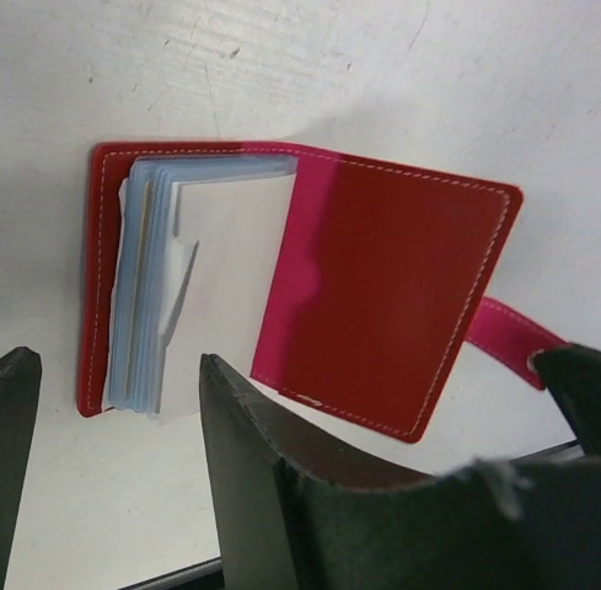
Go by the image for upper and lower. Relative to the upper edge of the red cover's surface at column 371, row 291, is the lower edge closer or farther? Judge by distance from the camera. Farther.
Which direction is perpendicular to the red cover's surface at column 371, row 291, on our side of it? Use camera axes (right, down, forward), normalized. x=-0.17, y=0.24, z=-0.95
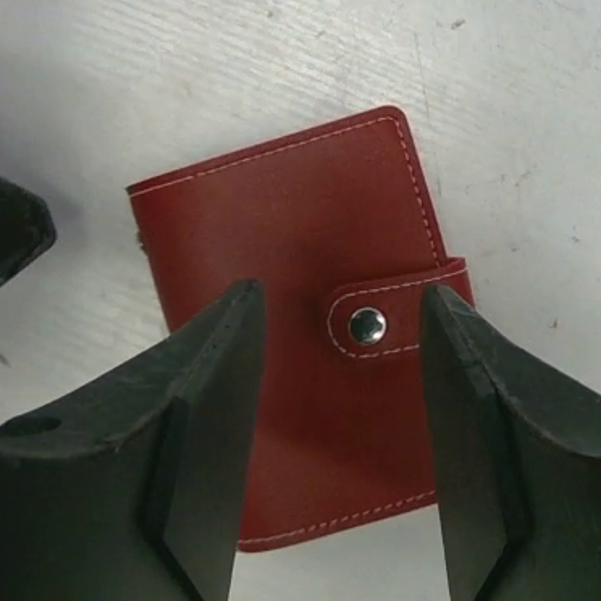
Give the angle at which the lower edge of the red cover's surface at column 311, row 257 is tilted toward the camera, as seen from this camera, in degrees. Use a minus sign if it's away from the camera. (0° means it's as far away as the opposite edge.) -8
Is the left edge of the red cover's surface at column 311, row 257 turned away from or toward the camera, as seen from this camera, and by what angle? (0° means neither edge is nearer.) 3 degrees away.
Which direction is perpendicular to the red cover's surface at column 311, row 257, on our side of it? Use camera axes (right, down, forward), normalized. x=-0.06, y=0.19, z=-0.98
